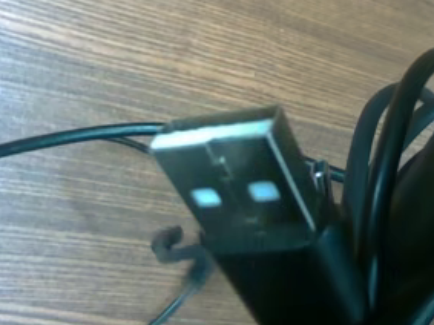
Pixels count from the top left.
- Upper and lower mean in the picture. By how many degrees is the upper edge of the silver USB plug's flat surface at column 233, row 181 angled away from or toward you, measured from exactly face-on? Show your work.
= Normal (right, down, forward): (-0.22, 0.55, -0.81)
Result: 36 deg toward
